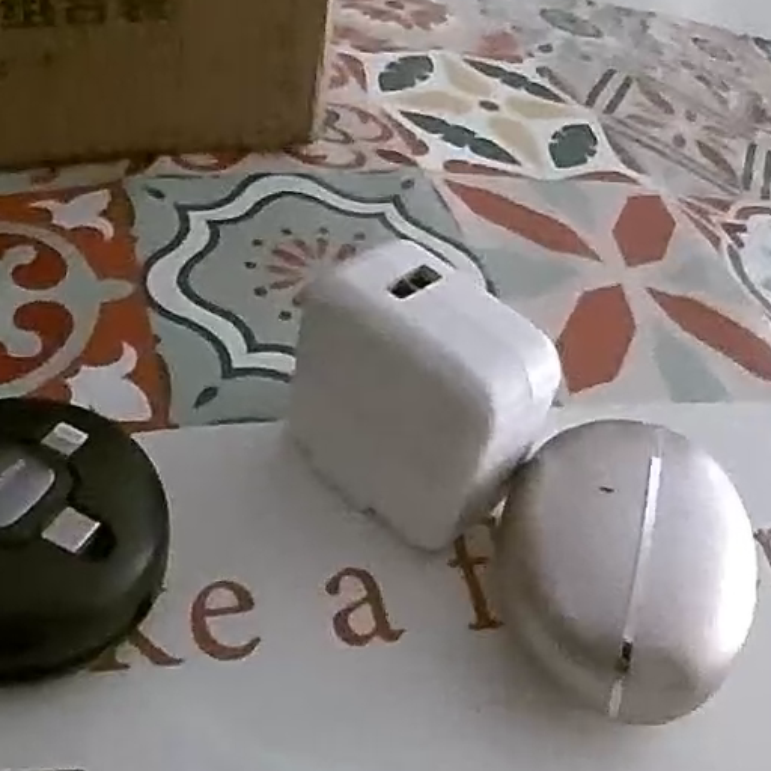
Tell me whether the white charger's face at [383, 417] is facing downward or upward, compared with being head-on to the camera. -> Down.
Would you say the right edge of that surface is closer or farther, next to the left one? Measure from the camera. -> Closer.
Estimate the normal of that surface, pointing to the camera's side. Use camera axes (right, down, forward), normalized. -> [-0.62, 0.40, -0.67]
